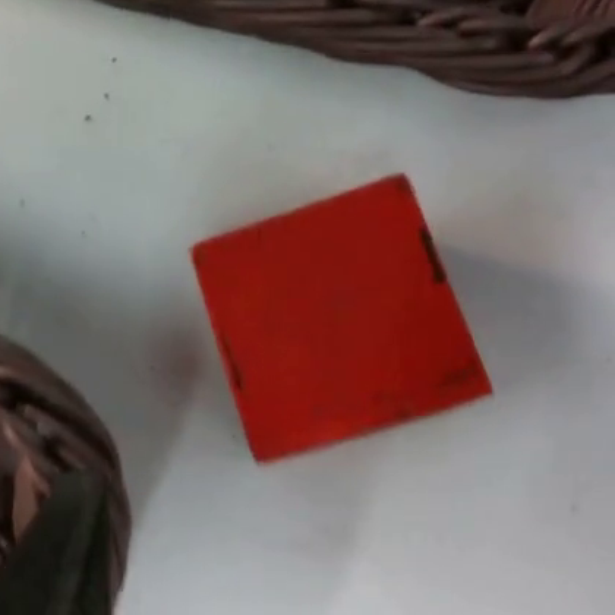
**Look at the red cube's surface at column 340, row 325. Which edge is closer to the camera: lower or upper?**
the lower edge

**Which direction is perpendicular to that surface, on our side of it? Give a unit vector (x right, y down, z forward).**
(-0.01, -0.20, -0.98)

